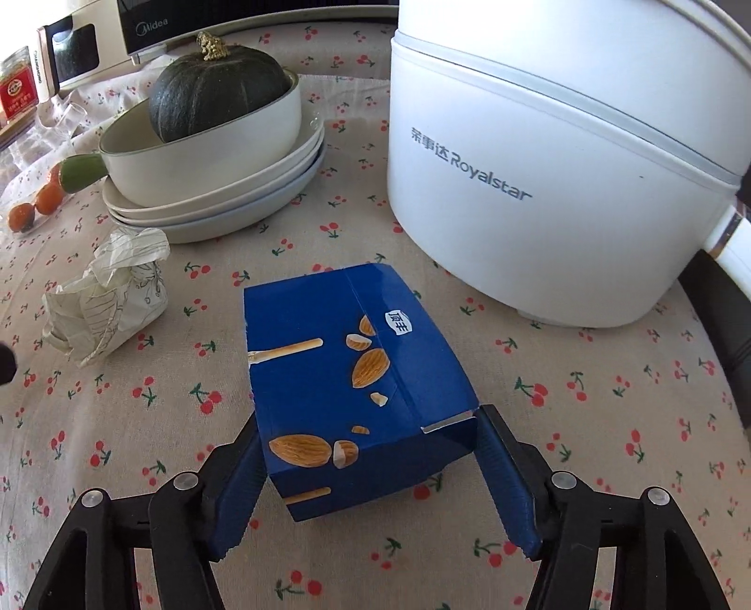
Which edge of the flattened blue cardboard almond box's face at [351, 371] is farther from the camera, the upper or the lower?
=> Upper
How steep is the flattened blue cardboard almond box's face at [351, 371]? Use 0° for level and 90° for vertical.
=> 7°
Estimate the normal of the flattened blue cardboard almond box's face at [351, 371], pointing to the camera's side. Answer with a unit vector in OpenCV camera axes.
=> [0.03, -0.72, -0.70]
